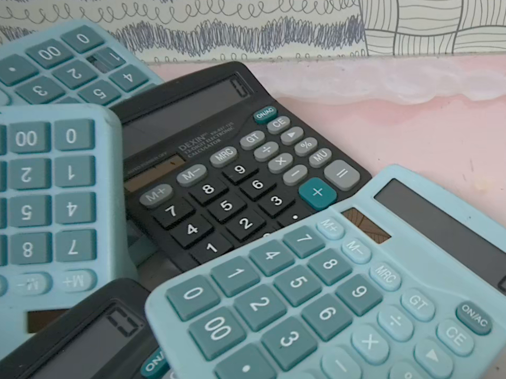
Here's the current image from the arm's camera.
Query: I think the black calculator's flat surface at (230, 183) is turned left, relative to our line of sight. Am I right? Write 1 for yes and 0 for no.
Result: 1
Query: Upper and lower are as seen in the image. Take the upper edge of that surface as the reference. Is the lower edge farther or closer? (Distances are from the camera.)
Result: closer
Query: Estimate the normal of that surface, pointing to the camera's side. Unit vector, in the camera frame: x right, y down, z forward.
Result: (-0.21, -0.63, -0.75)
